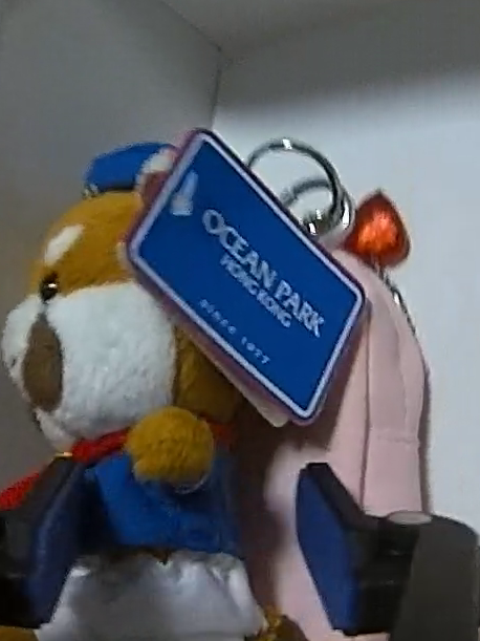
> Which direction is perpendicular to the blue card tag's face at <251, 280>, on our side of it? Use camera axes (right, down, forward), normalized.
x=0.66, y=-0.14, z=-0.74
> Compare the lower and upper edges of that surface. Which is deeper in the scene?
Upper
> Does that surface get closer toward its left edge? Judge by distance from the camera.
Yep
